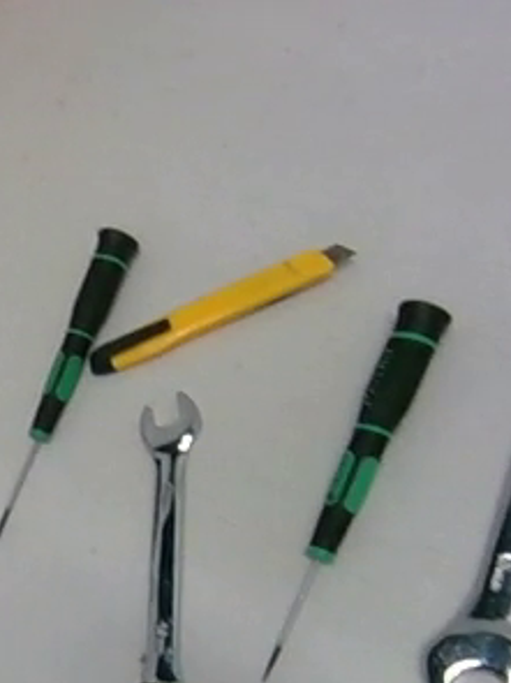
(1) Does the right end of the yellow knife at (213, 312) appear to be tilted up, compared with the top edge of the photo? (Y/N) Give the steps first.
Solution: Ends: right (351, 248); left (89, 368)
Result: Y
